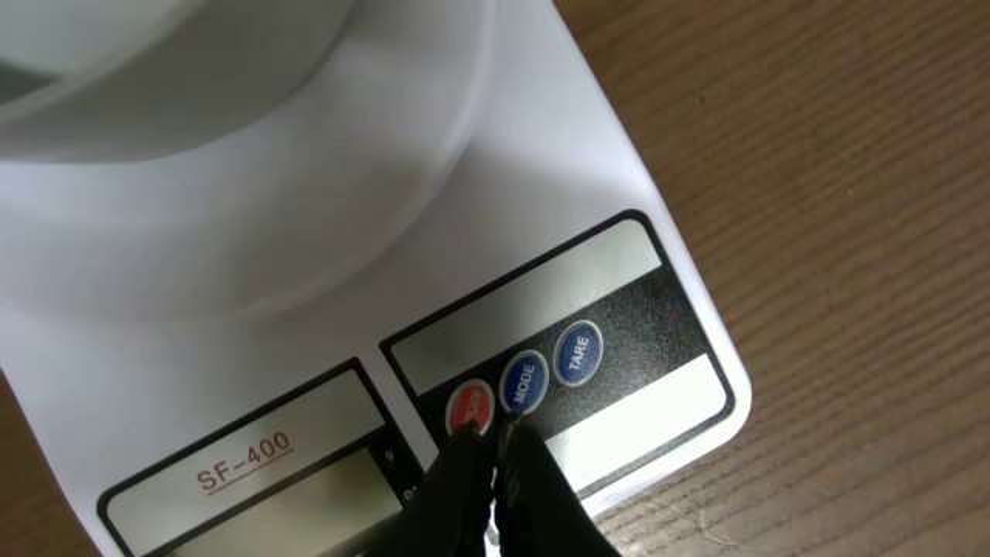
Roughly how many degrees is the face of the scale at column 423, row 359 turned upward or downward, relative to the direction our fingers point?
21 deg upward.
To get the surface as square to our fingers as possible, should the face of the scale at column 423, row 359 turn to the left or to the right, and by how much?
Turn it 4 deg to the left.
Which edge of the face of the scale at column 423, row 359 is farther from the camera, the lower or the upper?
The lower edge.
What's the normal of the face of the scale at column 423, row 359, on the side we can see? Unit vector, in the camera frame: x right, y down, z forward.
[0.06, 0.09, -0.99]
